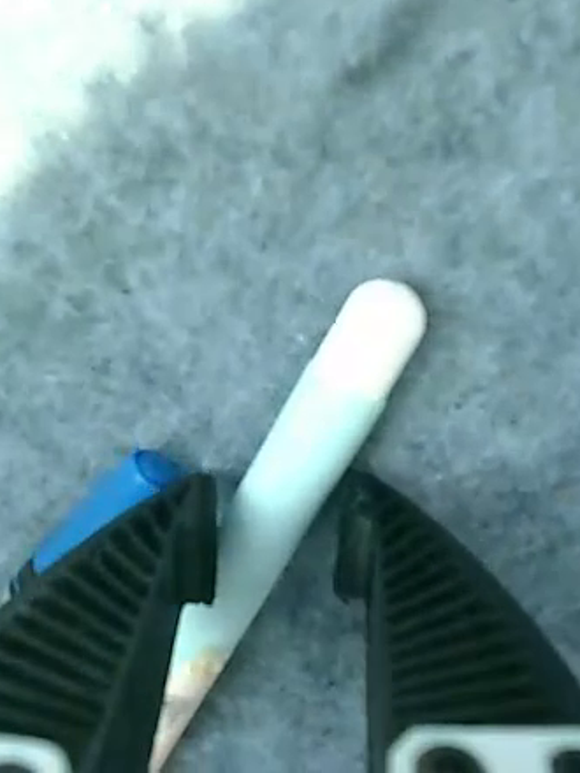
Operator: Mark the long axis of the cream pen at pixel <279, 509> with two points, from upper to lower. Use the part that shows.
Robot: <397, 279> and <145, 769>
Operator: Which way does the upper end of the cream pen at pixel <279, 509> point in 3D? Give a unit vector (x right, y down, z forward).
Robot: x=0.42, y=-0.86, z=-0.30
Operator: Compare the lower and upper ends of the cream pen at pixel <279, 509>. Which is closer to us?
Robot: upper
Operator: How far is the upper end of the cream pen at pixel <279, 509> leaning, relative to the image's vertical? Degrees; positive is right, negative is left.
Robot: 27
